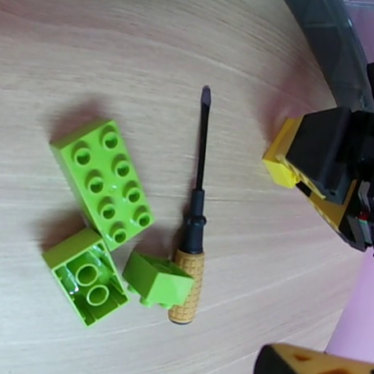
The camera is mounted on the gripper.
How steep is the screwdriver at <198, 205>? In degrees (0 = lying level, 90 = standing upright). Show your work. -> Ends: upper <203, 85>; lower <185, 324>
Axis, lower to upper (right, down, forward): (0.07, -1.00, -0.05)
Up: (0.62, 0.24, -0.75)
Result: 9 deg.
